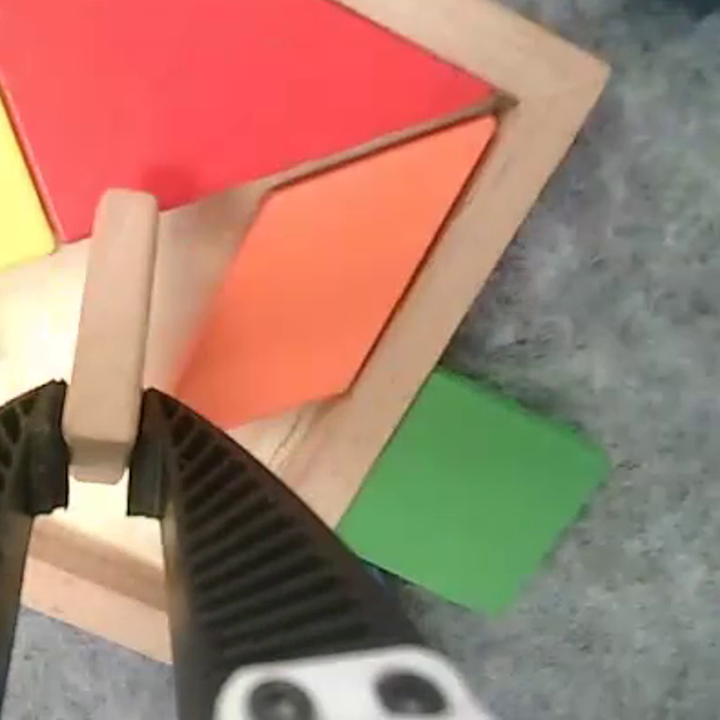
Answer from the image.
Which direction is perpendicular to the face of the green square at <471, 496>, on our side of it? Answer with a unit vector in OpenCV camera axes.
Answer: (0.21, 0.34, -0.92)
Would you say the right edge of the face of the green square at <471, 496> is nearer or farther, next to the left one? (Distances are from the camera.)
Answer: Farther
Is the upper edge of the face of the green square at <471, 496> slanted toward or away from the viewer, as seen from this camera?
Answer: Toward
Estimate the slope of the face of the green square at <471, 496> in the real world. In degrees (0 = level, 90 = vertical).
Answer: 2 deg
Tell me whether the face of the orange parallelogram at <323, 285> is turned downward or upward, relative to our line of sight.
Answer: Down
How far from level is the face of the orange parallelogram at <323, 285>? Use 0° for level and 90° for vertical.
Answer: 2 deg
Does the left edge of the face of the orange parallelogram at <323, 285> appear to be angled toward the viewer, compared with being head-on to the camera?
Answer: Yes
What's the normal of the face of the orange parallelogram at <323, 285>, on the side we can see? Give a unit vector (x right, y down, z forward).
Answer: (0.22, 0.34, -0.91)
